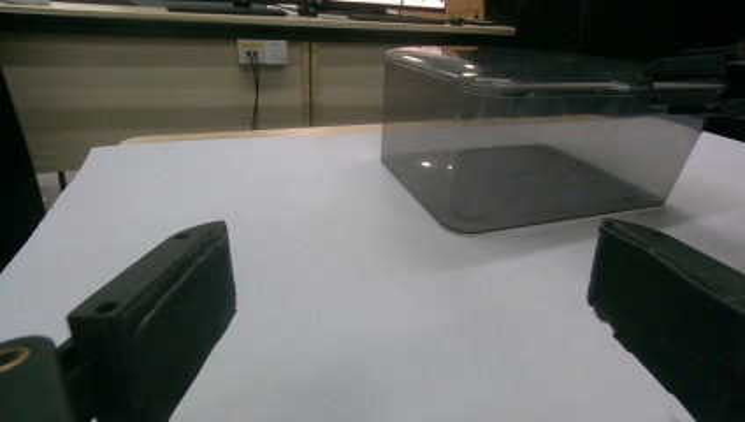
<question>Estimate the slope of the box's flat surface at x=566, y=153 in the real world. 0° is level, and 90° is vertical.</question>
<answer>90°</answer>
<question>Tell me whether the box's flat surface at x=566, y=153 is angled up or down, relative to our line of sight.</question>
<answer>Down</answer>
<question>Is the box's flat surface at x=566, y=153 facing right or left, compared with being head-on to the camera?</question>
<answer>Right</answer>
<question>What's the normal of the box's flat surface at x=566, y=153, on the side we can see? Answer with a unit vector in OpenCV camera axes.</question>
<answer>[0.31, 0.49, -0.82]</answer>
